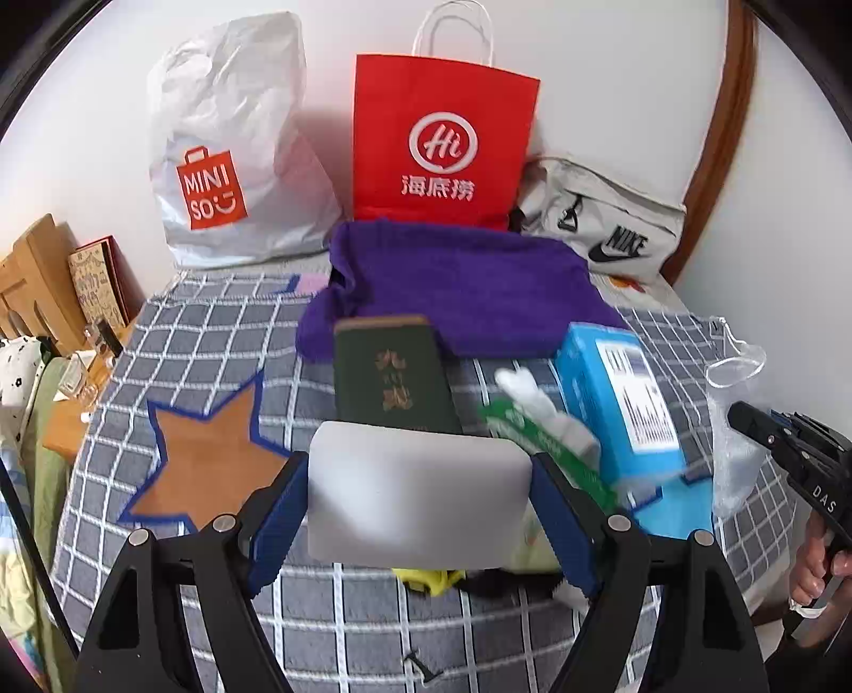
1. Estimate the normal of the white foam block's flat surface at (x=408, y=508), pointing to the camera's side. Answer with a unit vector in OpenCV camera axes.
x=0.10, y=0.05, z=-0.99
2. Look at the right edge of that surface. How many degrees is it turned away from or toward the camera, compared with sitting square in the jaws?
Away by 4°.
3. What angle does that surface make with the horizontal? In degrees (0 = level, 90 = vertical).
45°.
